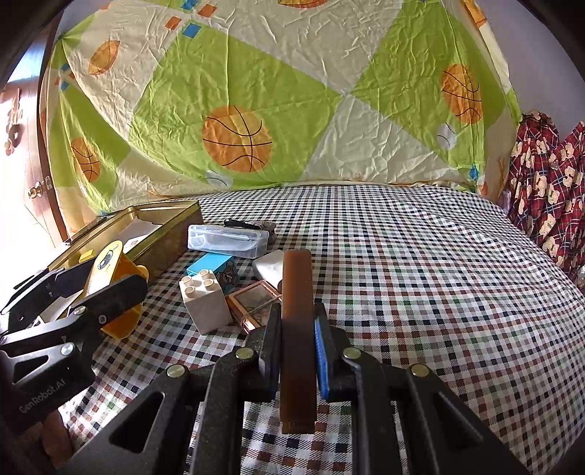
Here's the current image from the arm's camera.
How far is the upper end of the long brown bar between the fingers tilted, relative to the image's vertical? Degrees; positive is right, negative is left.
-1
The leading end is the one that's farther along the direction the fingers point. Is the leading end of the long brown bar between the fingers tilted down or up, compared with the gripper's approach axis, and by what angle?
41° up
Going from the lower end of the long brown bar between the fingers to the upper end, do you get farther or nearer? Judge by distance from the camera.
farther
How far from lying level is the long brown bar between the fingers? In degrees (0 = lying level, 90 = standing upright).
24°
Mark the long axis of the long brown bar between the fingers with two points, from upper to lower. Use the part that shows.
[296, 249] and [299, 433]
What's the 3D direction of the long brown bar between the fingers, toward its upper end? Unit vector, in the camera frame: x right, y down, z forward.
[-0.01, -0.79, 0.62]
